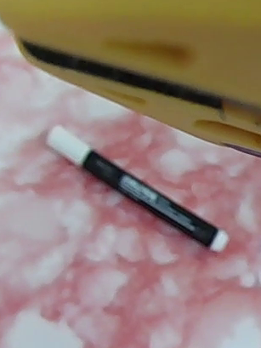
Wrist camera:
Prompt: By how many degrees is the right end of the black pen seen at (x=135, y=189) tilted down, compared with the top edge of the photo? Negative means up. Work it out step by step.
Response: Ends: right (x=226, y=245); left (x=49, y=132)
Result: 33

